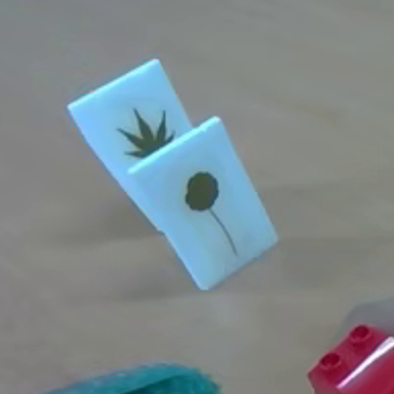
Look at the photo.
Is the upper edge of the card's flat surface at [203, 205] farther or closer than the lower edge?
closer

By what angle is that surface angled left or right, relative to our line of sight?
35° right

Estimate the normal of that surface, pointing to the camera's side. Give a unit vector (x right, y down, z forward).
x=0.53, y=0.33, z=-0.78

